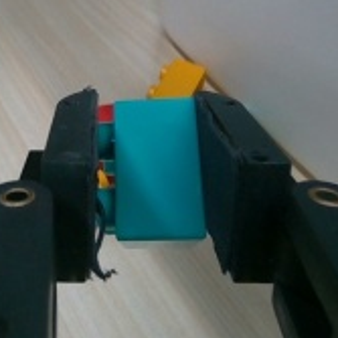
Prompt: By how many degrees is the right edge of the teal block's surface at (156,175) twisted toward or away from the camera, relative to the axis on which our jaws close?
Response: Toward the camera by 2 degrees.

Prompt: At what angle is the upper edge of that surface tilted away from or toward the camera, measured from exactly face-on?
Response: Away from the camera by 12 degrees.

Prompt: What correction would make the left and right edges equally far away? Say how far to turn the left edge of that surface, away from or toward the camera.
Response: Turn it away from the camera by 4 degrees.

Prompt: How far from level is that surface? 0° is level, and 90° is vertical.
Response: 14 degrees.

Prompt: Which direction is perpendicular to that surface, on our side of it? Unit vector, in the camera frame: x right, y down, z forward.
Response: [0.10, -0.22, -0.97]

